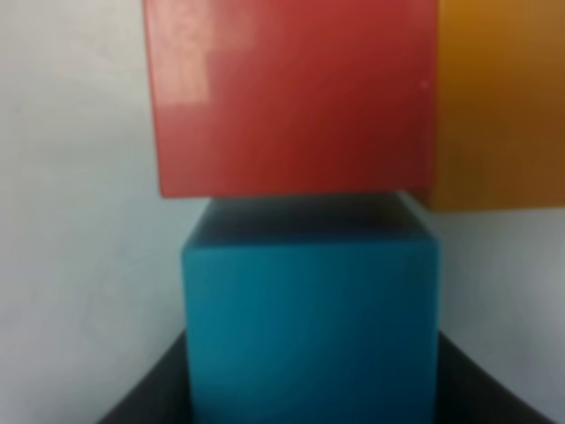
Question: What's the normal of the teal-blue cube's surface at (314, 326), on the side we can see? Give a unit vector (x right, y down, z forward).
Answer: (0.00, 0.24, -0.97)

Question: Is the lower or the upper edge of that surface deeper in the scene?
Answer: lower

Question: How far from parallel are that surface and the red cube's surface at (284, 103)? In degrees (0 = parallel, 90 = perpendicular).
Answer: 2°

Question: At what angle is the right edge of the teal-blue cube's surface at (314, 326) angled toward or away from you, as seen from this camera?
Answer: 3° away

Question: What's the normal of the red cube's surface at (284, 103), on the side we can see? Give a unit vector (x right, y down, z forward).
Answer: (0.03, 0.21, -0.98)

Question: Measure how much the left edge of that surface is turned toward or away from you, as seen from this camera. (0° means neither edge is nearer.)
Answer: 2° toward

